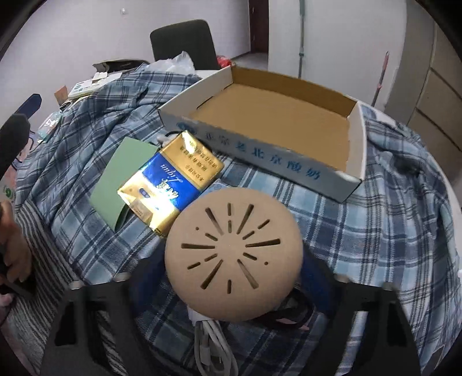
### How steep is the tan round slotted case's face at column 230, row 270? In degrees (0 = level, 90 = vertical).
2°

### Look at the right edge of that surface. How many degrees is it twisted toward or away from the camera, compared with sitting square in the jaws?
toward by 3°

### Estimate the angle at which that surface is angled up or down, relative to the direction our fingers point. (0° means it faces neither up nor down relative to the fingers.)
up by 45°

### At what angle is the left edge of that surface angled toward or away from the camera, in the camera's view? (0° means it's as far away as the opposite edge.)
away by 3°

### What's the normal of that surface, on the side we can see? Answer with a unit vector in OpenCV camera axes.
x=-0.04, y=-0.53, z=-0.84

